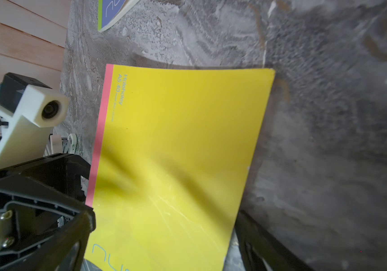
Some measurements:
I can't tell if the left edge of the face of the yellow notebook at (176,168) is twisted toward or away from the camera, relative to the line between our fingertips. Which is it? Away from the camera
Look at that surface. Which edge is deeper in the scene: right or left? The left edge
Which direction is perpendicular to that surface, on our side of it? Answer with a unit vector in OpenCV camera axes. x=-0.38, y=0.01, z=-0.92
